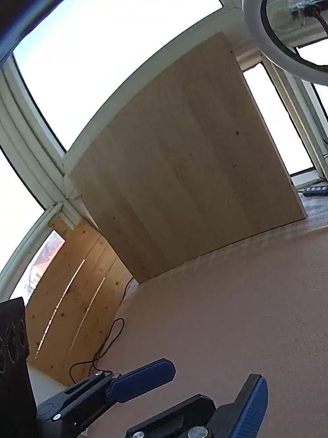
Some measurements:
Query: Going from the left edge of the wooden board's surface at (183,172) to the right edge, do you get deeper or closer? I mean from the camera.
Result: closer
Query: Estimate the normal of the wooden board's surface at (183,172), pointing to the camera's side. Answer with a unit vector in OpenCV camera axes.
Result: (-0.53, 0.46, -0.71)
